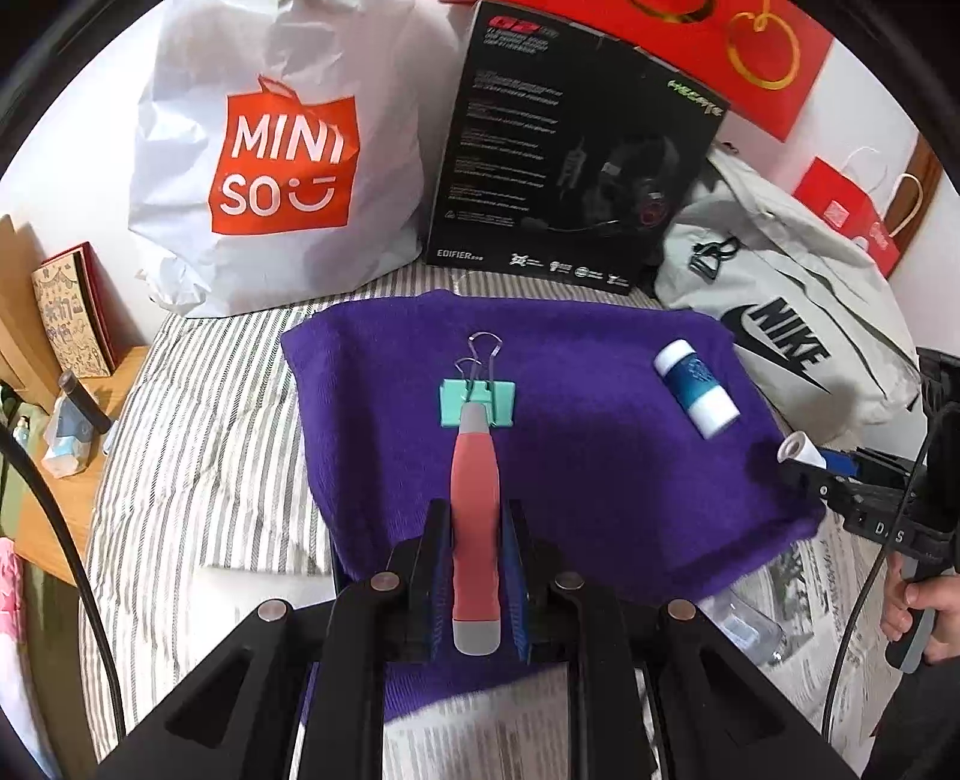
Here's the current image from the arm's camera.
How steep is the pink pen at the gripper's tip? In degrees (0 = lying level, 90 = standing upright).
7°.

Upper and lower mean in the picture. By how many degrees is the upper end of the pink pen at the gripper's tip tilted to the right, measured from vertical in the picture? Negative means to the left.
-1

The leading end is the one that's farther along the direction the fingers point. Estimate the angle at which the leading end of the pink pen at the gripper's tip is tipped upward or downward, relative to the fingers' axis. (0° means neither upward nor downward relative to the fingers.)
49° up.

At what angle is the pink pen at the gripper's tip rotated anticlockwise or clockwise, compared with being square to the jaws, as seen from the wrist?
2° anticlockwise.

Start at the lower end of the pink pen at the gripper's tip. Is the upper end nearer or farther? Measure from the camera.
Farther.

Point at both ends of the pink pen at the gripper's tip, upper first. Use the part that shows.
column 472, row 402 and column 478, row 655

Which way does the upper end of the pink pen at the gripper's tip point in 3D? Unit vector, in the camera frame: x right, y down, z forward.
[-0.03, -0.86, 0.50]

